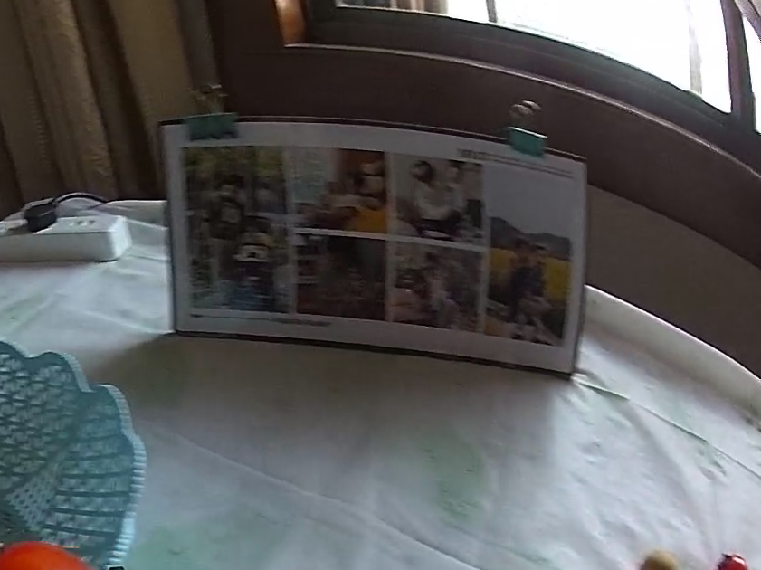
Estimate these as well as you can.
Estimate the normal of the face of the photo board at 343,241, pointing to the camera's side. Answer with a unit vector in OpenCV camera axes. (0.12, 0.14, -0.98)
